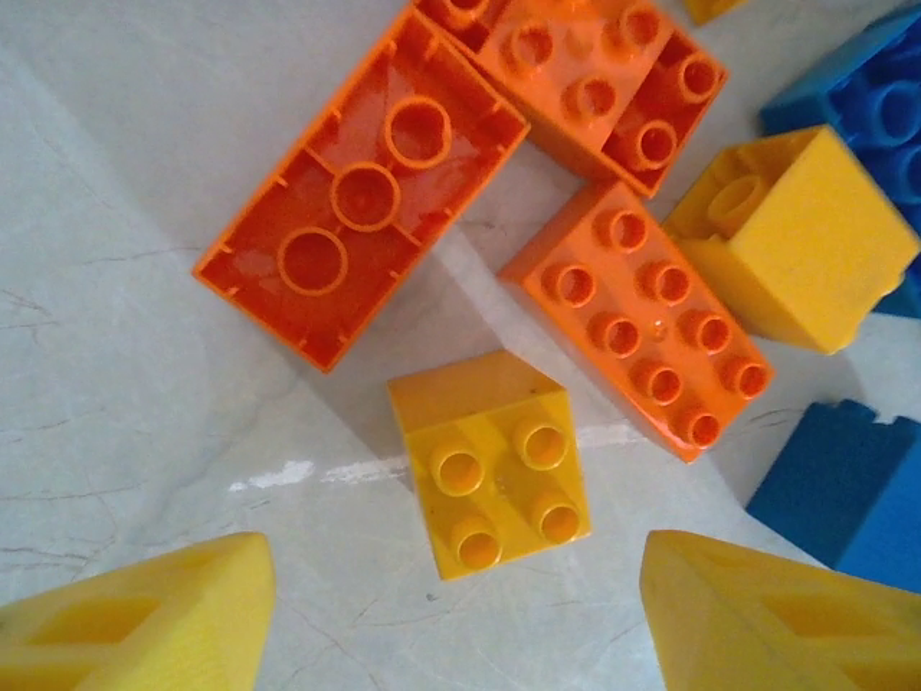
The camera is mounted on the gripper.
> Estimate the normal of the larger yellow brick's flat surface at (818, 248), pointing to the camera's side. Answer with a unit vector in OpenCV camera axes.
x=0.22, y=0.20, z=-0.96
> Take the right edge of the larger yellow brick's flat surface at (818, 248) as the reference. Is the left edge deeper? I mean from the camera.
no
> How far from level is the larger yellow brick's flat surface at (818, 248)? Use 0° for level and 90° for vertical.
1°
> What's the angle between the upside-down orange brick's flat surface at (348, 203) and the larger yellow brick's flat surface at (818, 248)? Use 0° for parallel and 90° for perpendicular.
2°
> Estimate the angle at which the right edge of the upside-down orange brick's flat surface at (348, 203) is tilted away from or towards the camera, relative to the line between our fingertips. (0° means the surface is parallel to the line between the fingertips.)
13° away
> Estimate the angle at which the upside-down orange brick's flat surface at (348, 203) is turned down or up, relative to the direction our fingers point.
16° up
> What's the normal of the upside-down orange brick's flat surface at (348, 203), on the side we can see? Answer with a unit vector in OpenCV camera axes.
x=0.24, y=0.16, z=-0.96
